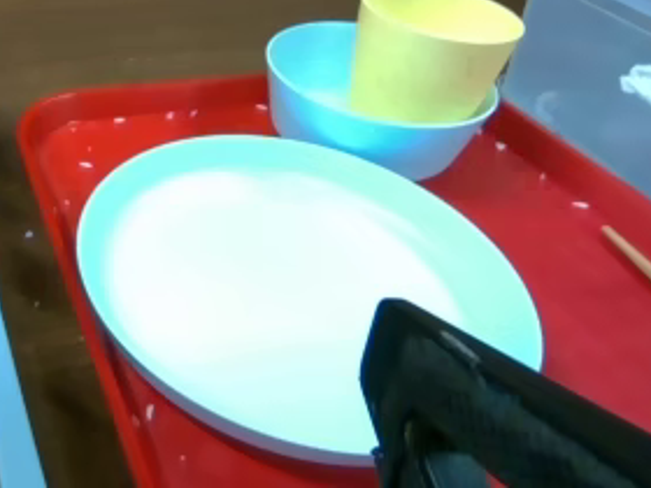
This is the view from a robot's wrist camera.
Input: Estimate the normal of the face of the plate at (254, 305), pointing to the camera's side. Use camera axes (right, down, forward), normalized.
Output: [0.24, -0.74, -0.62]
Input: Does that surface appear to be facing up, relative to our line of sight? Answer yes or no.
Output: yes
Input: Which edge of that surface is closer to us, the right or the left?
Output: left
